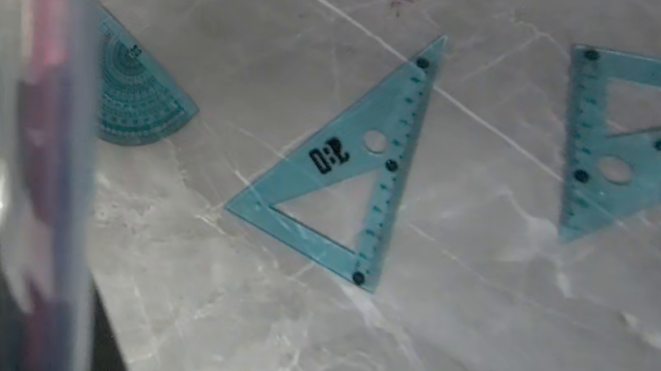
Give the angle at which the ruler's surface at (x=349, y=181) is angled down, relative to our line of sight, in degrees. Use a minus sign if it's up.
-8
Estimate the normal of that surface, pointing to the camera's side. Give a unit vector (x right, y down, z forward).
x=-0.01, y=-0.12, z=-0.99
